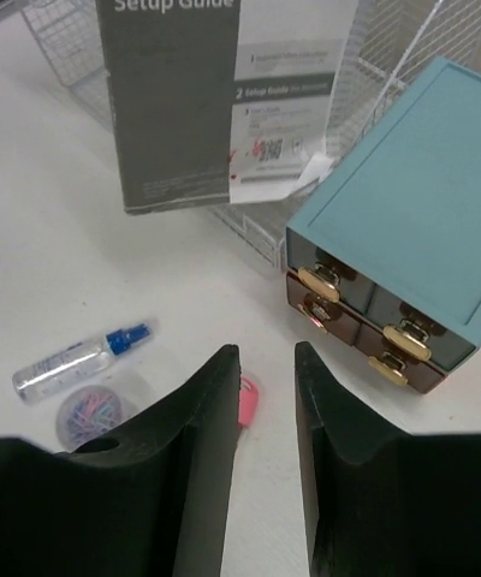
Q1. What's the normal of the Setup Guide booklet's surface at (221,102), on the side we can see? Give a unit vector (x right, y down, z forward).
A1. (0.39, 0.69, -0.60)

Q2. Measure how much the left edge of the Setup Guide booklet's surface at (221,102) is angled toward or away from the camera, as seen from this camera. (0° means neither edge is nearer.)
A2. 23° toward.

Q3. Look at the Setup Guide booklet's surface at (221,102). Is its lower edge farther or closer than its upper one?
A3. Farther.

